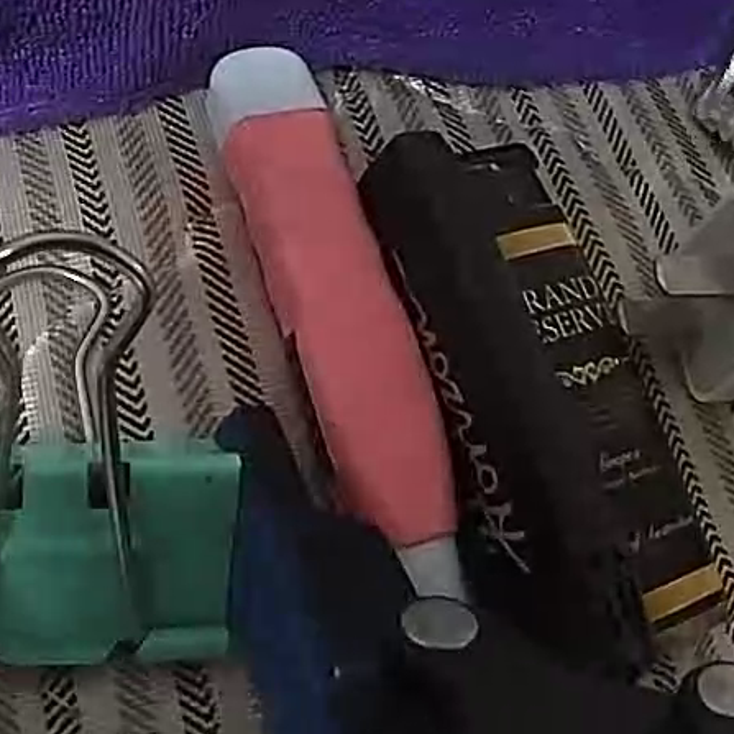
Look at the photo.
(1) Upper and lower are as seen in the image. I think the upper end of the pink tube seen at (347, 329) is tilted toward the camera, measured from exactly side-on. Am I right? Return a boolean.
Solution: false
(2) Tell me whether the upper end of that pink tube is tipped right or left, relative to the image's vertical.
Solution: left
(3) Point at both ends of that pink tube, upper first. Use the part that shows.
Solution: (240, 50) and (440, 610)
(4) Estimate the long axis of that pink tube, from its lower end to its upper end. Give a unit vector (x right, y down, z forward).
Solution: x=-0.33, y=-0.89, z=0.33
